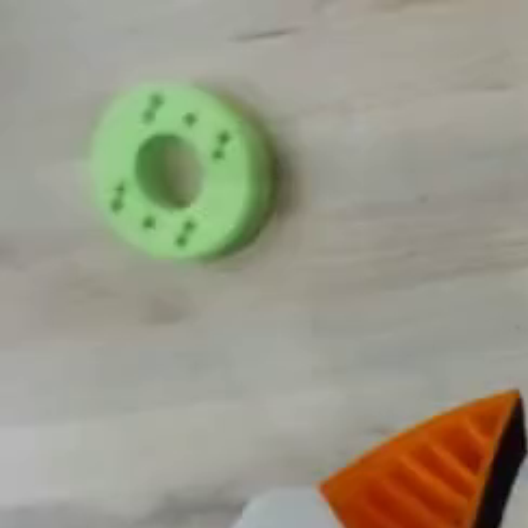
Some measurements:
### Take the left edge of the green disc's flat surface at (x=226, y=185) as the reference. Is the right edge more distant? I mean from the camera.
no

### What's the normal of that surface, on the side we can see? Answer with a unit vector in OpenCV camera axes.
[-0.55, 0.03, -0.84]

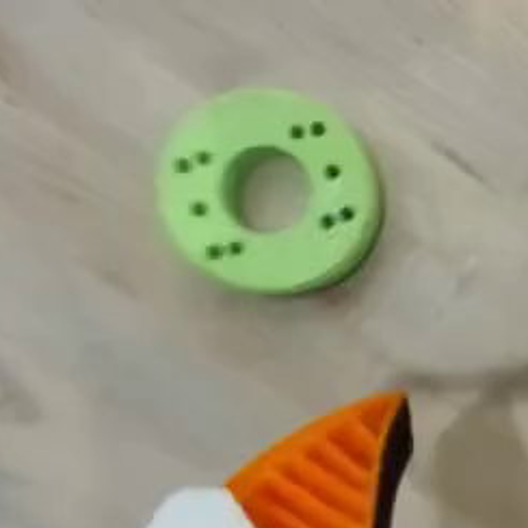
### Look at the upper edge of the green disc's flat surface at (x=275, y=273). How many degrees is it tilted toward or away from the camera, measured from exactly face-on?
away by 5 degrees

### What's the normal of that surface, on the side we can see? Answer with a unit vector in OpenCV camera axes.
[-0.29, -0.10, -0.95]

